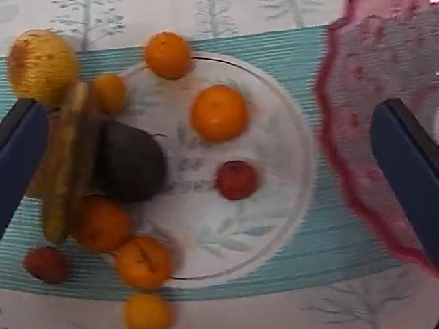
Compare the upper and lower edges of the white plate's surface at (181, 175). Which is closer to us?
lower

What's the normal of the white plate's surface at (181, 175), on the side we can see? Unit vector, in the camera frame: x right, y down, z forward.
[-0.06, -0.28, -0.96]

